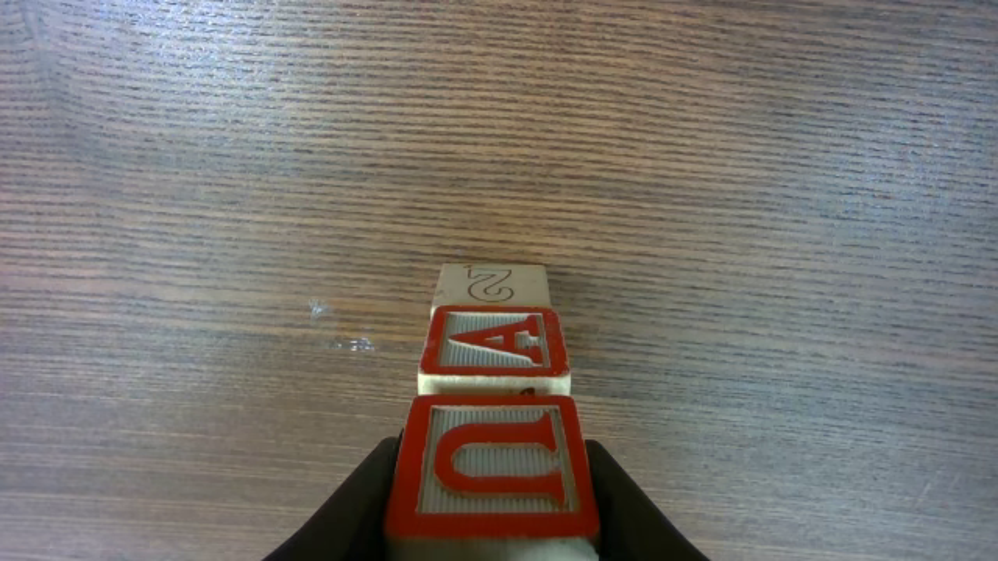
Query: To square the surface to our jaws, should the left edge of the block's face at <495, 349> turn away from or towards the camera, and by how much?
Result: turn it towards the camera by 1°
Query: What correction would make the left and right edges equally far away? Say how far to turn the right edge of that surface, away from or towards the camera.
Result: turn it away from the camera by 2°
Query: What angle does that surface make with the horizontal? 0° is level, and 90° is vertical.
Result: 89°
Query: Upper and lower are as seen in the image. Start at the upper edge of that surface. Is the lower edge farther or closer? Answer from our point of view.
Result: closer
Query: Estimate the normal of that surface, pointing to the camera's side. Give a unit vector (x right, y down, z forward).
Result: x=-0.01, y=-0.92, z=-0.40
